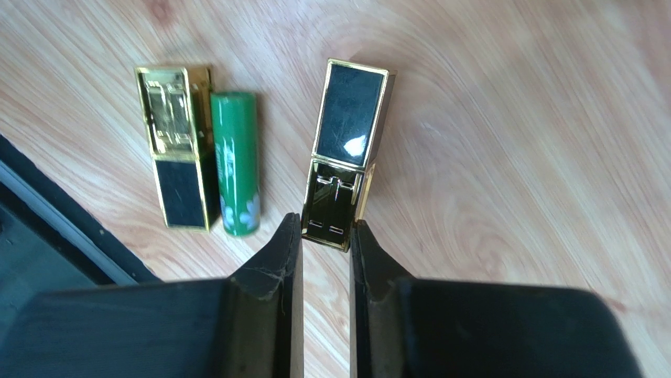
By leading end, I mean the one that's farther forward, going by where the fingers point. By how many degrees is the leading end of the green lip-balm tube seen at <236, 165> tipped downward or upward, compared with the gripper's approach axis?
Up by 63°
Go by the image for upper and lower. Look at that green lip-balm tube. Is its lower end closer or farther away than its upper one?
Farther away
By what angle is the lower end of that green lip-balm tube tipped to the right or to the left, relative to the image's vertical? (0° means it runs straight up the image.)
Right by 5°
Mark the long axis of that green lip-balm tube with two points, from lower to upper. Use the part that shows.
<242, 235> and <230, 92>
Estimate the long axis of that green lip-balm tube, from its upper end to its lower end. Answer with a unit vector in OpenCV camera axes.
(-0.04, 0.91, 0.40)
